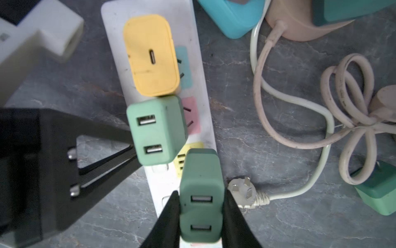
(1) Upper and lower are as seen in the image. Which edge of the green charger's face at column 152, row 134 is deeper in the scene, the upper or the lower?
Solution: lower
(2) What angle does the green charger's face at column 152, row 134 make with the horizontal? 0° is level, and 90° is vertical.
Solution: 2 deg
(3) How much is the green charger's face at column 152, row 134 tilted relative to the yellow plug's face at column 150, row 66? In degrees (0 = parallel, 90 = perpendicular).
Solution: 5 deg
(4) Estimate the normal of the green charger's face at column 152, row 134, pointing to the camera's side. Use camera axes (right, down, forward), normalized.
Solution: [0.04, 0.19, -0.98]
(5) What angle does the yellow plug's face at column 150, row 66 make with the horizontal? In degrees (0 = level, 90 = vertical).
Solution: 7 deg
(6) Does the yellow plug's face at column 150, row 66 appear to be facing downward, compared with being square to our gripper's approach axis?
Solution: no
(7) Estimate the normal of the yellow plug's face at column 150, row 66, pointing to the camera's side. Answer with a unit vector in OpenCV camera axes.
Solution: [0.10, 0.12, -0.99]
